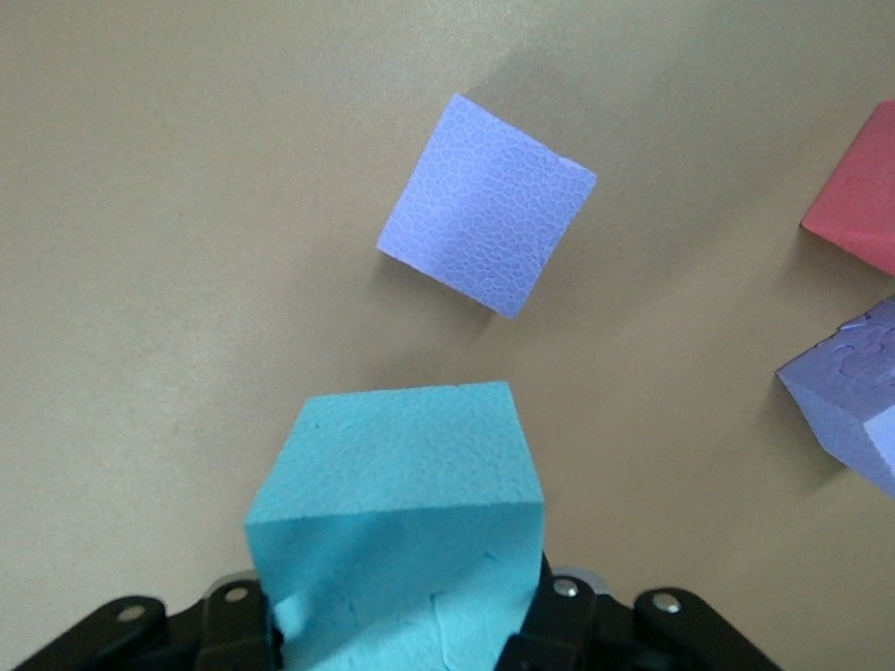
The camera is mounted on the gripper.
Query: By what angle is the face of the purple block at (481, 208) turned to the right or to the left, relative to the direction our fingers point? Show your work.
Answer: Normal (right, down, forward): x=0.01, y=0.33, z=-0.94
Fingers: x=0.00, y=-0.11, z=0.99
Result: 0°
